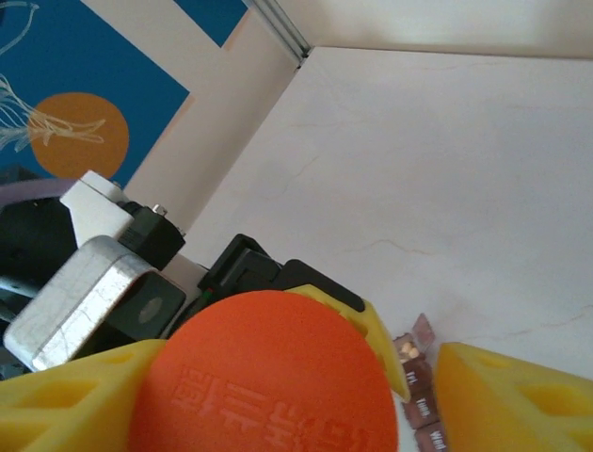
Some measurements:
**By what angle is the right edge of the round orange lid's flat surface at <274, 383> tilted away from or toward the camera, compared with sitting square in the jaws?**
toward the camera by 5°

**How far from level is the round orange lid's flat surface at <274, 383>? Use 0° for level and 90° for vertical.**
30°

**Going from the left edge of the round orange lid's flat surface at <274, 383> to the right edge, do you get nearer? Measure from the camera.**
yes

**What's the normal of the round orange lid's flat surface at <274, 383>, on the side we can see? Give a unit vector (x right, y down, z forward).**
(-0.10, -0.50, -0.86)

